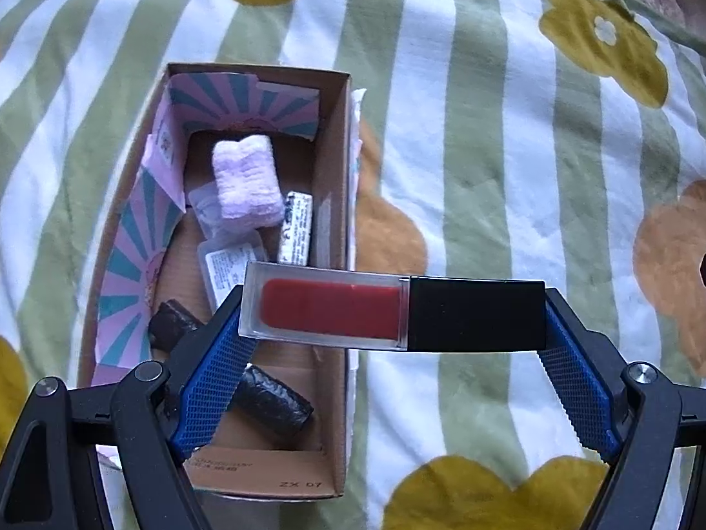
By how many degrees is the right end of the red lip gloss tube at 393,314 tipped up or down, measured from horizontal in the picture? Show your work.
Ends: right 546,318; left 241,298
Result: Down by 4°
